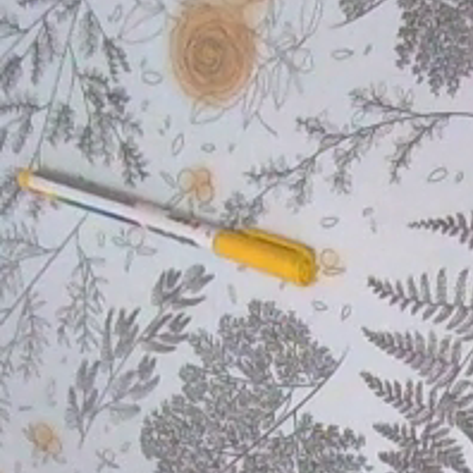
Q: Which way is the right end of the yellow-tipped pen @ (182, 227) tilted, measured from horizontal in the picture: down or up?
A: down
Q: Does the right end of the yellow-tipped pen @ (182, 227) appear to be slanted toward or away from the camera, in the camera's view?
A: toward
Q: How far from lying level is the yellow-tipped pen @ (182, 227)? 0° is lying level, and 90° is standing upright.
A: 2 deg
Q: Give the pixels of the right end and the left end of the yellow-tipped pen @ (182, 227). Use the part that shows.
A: (321, 273) and (18, 172)
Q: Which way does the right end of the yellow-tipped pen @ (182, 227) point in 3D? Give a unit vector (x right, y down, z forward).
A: (0.68, 0.23, -0.69)
